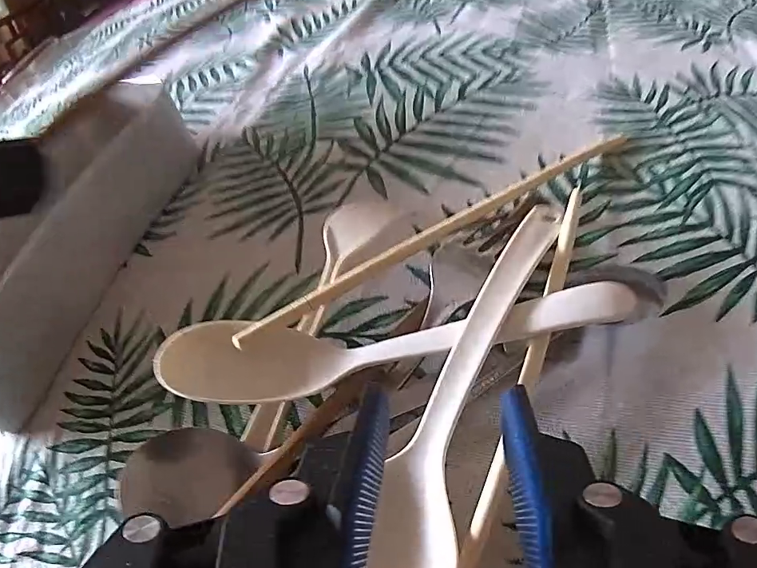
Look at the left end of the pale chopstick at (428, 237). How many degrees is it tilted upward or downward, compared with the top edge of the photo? 28° down.
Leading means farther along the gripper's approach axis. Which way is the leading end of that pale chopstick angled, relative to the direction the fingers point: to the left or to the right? Right.
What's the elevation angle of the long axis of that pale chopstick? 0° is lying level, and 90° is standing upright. 9°.
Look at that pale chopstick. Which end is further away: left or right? Right.
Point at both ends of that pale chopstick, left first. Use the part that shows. (234, 345) and (625, 135)
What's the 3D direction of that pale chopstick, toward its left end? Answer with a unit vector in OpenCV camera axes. x=-0.83, y=0.47, z=-0.30
